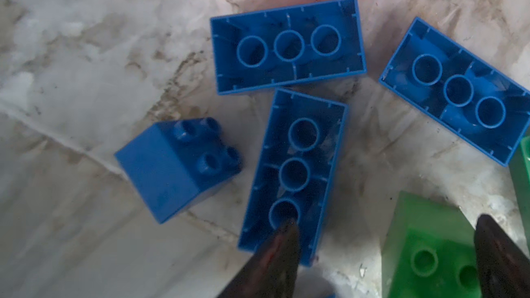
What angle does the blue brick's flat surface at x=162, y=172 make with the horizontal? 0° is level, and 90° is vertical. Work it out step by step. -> Normal (right, down, forward): x=-0.38, y=0.16, z=-0.91
Up: x=-0.38, y=0.15, z=-0.91
Result: 1 degree
